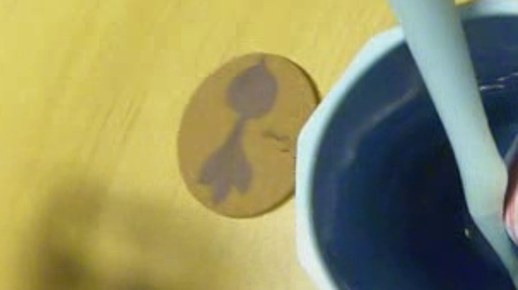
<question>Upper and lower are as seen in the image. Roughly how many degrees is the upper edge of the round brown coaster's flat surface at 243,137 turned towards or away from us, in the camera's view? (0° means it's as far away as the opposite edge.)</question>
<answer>Away by 15 deg.</answer>
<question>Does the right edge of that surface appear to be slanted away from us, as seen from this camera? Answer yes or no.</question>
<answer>No.</answer>
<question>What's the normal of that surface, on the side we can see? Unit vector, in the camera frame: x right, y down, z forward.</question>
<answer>x=-0.55, y=-0.20, z=-0.81</answer>
